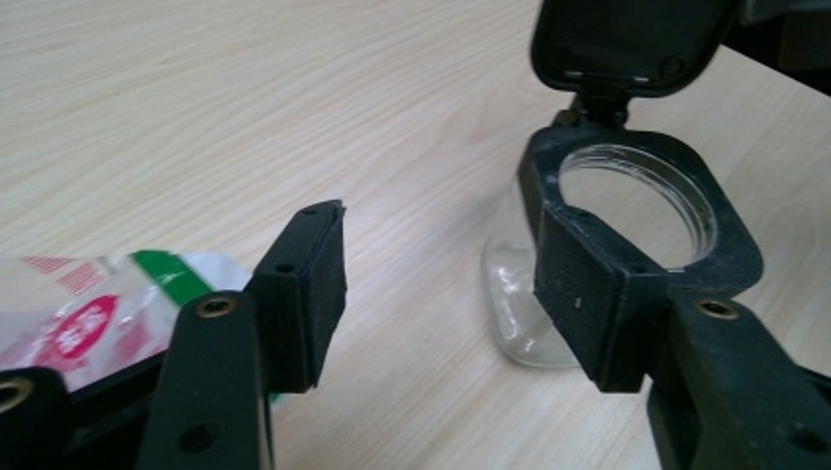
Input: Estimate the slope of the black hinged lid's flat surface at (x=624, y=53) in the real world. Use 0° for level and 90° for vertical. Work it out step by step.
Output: Normal (right, down, forward): [0.04, 0.62, -0.78]
Up: [0.12, -0.58, -0.81]
Result: 74°
